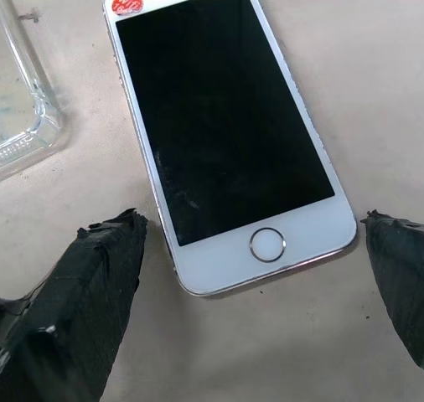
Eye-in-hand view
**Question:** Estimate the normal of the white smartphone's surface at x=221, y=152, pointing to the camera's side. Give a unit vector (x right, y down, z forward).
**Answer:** x=-0.06, y=-0.30, z=-0.95

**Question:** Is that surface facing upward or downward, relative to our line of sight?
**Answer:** Up

